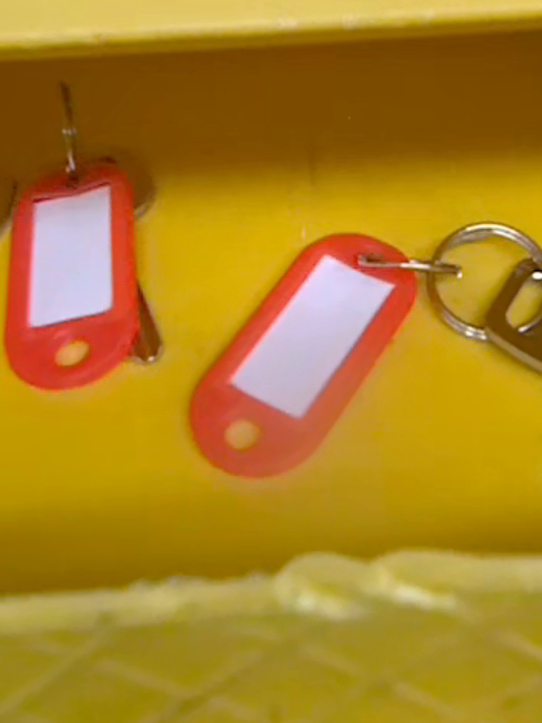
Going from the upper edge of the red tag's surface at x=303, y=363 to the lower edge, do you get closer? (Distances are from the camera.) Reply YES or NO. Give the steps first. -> Normal (right, down, forward): (-0.02, -0.59, -0.80)
Result: YES
